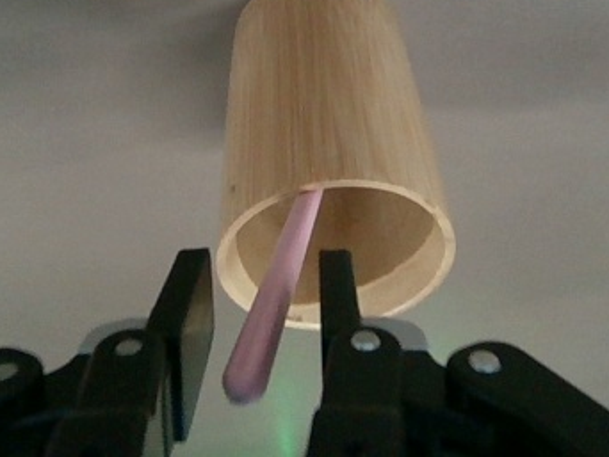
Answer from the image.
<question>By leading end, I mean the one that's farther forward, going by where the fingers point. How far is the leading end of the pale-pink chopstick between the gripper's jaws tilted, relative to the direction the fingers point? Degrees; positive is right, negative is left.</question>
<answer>9</answer>
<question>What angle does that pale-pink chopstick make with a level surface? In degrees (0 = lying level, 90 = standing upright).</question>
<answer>63 degrees.</answer>
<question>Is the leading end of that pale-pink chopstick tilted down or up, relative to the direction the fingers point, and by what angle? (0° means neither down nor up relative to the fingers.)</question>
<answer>4 degrees up.</answer>
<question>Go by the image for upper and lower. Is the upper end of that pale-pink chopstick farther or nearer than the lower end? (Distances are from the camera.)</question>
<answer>Farther.</answer>
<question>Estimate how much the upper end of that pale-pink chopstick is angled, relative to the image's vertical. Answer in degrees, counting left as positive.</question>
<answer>-19</answer>
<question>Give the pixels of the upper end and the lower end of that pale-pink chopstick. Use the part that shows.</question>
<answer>312,187 and 237,404</answer>
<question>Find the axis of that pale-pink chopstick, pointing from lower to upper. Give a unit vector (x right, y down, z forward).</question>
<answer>(0.15, -0.44, 0.88)</answer>
